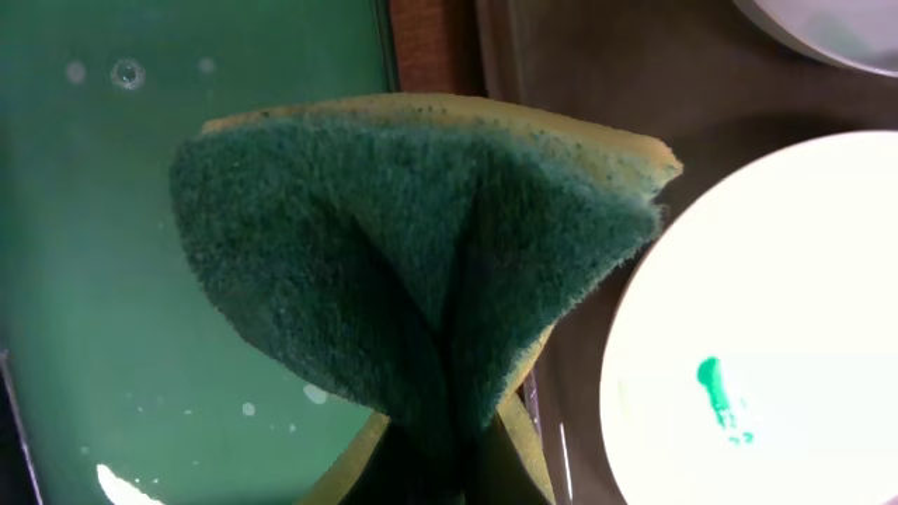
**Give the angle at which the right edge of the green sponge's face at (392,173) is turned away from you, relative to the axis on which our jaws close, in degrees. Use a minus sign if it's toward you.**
-2

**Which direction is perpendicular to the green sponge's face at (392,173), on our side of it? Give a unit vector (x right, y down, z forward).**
[-0.03, 0.23, -0.97]

